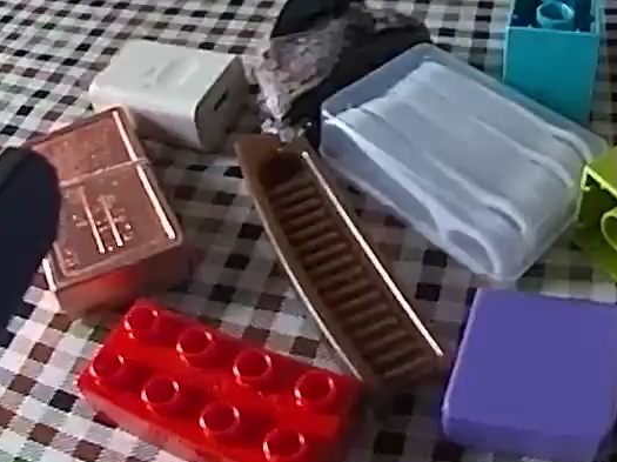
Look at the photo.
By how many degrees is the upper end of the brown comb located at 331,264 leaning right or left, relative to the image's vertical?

31° left.

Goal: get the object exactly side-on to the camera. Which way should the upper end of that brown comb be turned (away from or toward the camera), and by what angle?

Turn it 34° toward the camera.

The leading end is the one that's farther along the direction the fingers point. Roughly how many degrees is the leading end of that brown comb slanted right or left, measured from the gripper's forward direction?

26° left.

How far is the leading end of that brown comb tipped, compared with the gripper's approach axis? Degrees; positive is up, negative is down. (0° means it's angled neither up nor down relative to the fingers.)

14

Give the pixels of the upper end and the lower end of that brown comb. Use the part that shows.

255,131 and 412,393

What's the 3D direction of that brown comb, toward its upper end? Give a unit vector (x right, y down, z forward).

x=-0.40, y=-0.71, z=0.58

